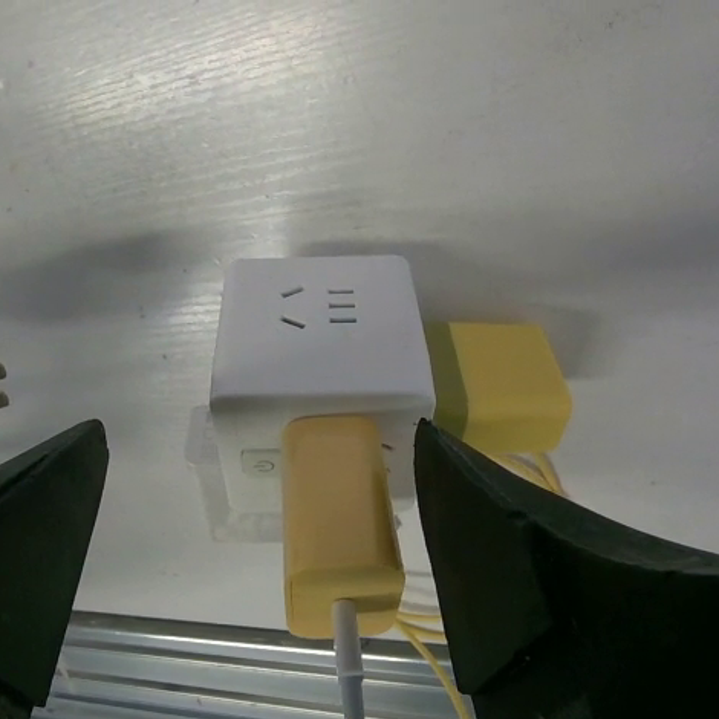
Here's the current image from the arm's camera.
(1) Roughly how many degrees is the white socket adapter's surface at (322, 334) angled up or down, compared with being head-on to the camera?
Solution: Up by 43 degrees.
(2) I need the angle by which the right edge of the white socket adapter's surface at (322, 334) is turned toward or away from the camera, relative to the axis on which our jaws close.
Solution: Toward the camera by 1 degree.
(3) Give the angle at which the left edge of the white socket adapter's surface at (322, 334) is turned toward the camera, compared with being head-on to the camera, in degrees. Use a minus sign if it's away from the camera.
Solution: 2
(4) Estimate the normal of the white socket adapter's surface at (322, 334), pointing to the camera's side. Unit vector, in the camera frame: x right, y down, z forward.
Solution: x=0.08, y=-0.65, z=-0.76
